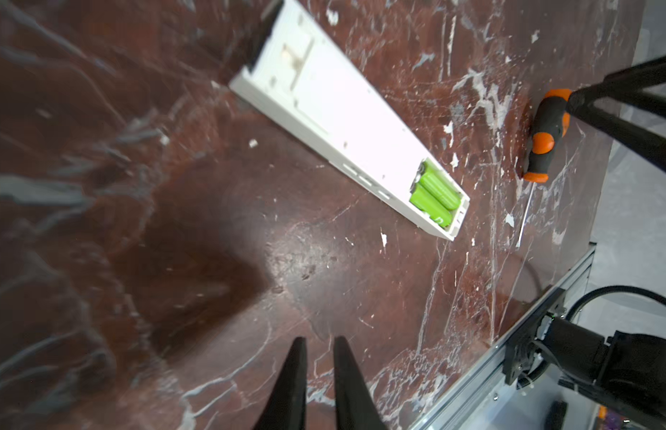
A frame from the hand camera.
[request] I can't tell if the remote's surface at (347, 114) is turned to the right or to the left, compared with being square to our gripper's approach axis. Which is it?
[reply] Right.
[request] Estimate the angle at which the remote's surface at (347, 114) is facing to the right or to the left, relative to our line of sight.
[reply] 38 degrees right.
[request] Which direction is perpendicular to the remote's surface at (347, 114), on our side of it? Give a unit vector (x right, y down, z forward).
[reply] (0.57, 0.22, -0.79)
